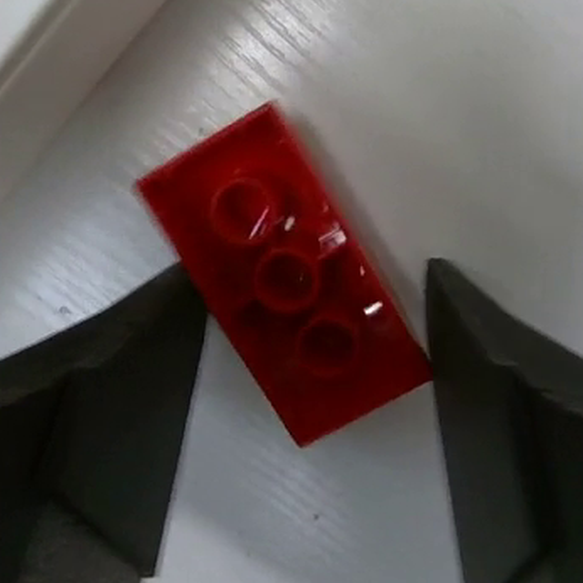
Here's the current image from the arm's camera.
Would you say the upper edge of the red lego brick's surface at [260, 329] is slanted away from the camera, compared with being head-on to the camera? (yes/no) no
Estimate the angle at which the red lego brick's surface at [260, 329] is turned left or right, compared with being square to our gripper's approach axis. 0 deg
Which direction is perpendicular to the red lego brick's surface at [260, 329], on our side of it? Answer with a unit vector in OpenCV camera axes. (-0.08, 0.35, -0.93)
